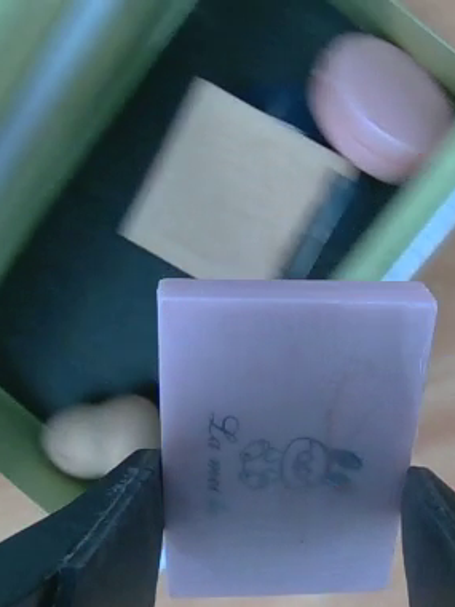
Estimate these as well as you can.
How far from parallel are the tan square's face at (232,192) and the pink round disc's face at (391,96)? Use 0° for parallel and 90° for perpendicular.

45°

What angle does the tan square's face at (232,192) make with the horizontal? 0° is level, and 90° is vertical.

4°

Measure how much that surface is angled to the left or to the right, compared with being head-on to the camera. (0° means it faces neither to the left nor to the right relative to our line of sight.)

left by 14°

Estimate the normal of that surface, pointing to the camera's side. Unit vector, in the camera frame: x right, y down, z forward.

(-0.25, 0.05, -0.97)

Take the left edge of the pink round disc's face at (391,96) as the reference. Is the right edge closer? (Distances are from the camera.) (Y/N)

N

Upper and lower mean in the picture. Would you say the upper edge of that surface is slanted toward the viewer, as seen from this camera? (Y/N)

N

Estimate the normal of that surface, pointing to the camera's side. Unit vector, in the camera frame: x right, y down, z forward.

(0.34, -0.41, -0.85)

